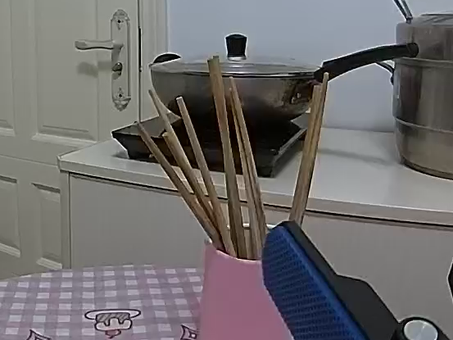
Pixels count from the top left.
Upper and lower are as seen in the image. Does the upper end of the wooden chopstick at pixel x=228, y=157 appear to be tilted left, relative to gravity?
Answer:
yes
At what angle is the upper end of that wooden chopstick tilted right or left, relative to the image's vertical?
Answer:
8° left
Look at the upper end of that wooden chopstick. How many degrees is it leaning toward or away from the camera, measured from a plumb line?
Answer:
3° toward
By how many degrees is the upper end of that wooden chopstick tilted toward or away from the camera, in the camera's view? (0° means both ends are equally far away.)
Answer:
18° toward
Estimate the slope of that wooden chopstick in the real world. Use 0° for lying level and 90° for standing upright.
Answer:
80°
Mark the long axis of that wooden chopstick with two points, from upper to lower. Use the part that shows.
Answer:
x=212, y=55 and x=239, y=258
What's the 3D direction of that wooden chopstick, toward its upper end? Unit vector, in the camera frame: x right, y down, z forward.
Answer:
x=-0.13, y=-0.94, z=-0.31
